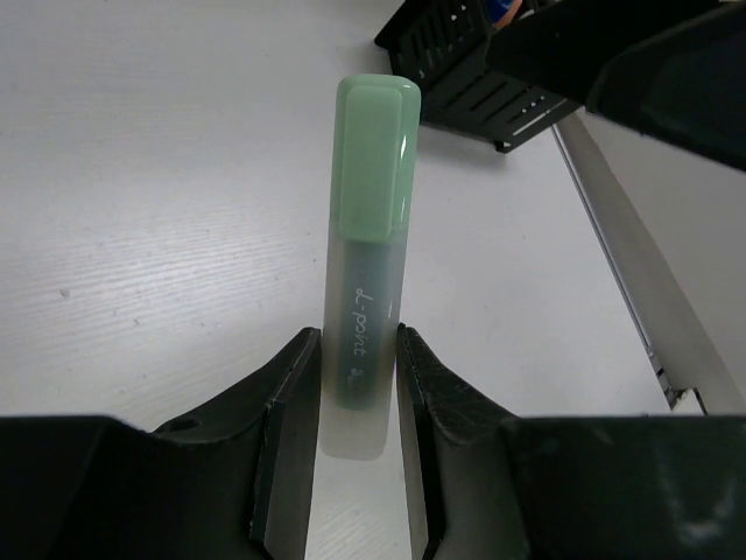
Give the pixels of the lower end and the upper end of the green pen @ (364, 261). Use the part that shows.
(351, 441) and (379, 75)
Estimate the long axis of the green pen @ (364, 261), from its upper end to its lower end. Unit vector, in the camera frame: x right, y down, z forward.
(-0.08, 0.97, 0.24)
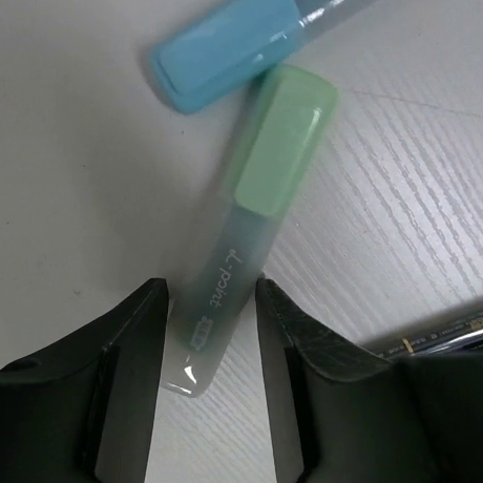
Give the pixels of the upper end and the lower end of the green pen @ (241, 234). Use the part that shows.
(310, 73) and (173, 391)
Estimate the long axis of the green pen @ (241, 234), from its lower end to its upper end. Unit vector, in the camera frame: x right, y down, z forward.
(0.38, -0.89, -0.24)
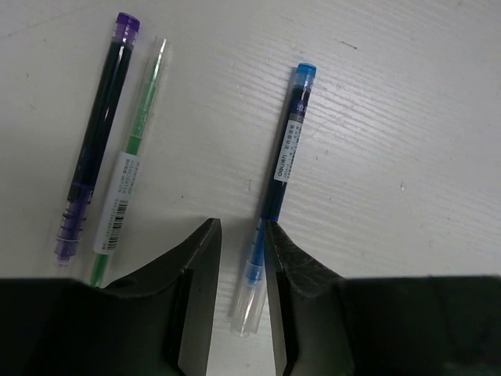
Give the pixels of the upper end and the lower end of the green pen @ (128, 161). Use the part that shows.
(162, 38) and (94, 286)
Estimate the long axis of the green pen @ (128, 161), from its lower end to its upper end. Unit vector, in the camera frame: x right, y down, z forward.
(0.28, -0.96, -0.03)
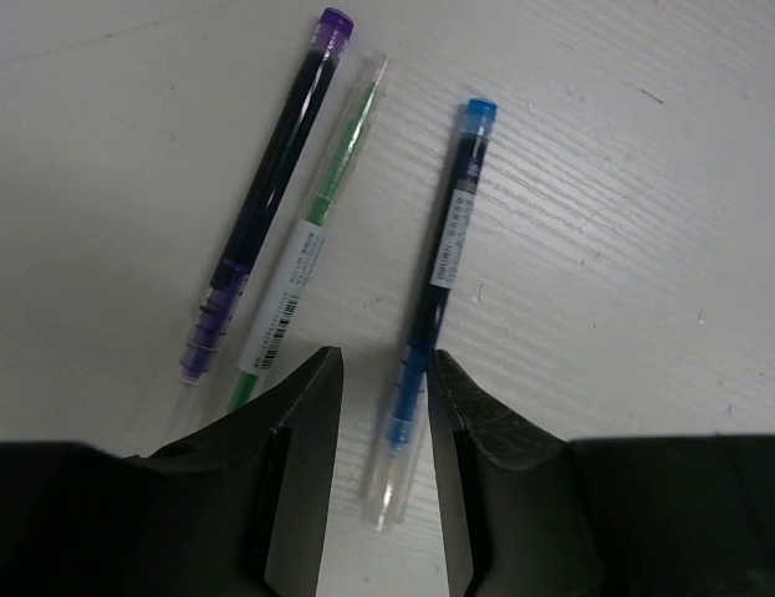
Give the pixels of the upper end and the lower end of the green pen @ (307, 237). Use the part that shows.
(383, 55) and (235, 413)
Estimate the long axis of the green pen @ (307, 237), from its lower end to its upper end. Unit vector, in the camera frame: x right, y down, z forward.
(0.39, -0.92, -0.03)
